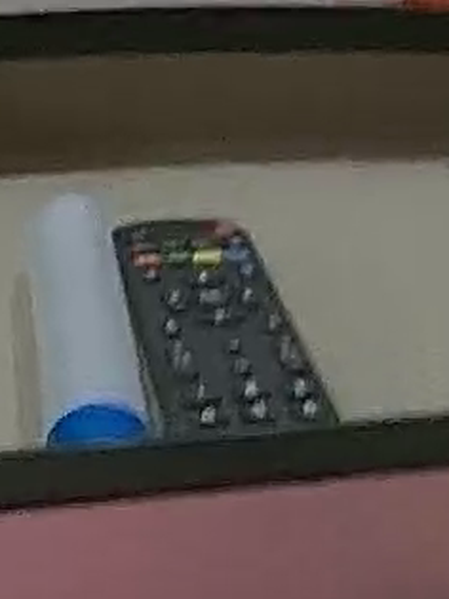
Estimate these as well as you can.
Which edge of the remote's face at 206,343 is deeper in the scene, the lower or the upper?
the upper edge
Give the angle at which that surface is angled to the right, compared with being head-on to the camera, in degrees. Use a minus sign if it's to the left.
7
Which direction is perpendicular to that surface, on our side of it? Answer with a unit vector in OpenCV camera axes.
[0.08, -0.85, -0.52]
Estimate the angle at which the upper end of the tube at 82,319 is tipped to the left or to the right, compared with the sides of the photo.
to the left by 8 degrees
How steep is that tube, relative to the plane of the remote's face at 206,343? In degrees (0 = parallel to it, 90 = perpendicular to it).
3 degrees
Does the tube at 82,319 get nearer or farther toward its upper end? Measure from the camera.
farther
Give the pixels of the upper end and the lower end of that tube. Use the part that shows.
64,194 and 98,445
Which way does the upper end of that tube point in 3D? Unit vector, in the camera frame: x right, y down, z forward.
[-0.17, -0.57, 0.81]
